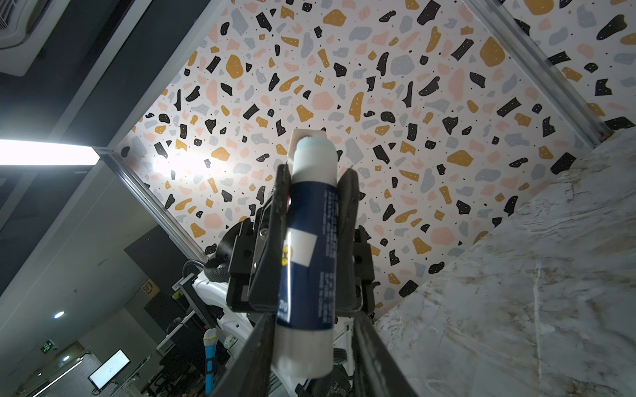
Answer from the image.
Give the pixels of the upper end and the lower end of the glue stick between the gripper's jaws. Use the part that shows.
[321, 136] and [298, 377]

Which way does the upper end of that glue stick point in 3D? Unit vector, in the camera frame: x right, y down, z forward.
[0.09, -0.95, 0.31]

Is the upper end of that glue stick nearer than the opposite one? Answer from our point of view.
No

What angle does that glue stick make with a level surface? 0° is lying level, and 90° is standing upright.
39°

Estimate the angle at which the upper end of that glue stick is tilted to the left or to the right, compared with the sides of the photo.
5° to the right

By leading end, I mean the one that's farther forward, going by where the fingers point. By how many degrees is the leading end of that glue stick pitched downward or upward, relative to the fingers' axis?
45° upward

